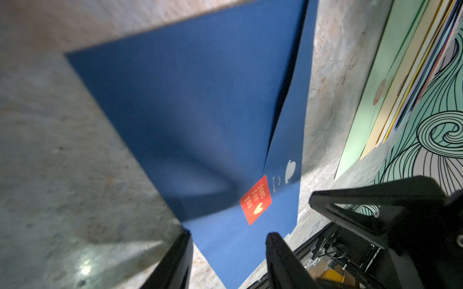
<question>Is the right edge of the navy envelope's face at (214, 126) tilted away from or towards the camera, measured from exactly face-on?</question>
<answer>away</answer>
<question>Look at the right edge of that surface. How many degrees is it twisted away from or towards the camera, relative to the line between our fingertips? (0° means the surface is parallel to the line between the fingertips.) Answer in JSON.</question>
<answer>{"direction": "away", "degrees": 34}</answer>
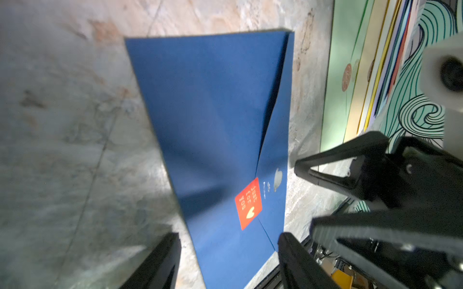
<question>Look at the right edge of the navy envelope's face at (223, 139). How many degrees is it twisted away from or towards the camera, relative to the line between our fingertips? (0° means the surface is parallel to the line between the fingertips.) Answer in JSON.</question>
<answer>{"direction": "away", "degrees": 39}</answer>
